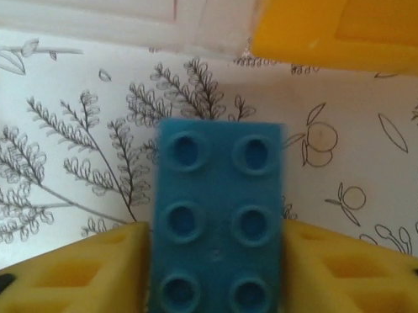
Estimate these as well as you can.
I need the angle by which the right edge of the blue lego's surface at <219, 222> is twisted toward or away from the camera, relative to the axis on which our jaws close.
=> Away from the camera by 1 degree.
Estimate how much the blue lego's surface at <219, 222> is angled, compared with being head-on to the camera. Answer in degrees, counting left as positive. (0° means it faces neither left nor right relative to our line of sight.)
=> -3
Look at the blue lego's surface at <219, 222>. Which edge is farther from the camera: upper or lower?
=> The lower edge.
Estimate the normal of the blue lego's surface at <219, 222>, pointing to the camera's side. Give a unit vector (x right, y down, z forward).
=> (0.02, 0.07, -1.00)
